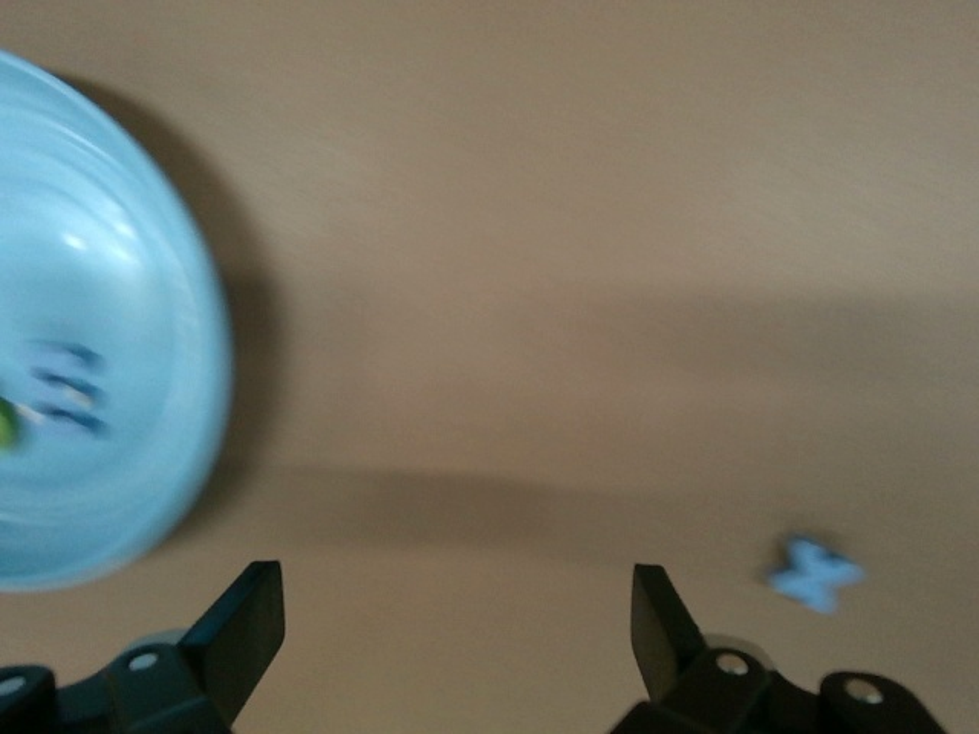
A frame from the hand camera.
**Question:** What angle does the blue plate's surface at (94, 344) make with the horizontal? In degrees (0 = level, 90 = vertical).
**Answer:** 3 deg

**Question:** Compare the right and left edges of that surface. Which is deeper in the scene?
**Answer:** left

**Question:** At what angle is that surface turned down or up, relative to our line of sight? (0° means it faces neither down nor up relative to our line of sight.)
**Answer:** down by 10 deg

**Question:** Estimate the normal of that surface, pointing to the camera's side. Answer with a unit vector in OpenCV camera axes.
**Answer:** x=-0.11, y=0.16, z=-0.98

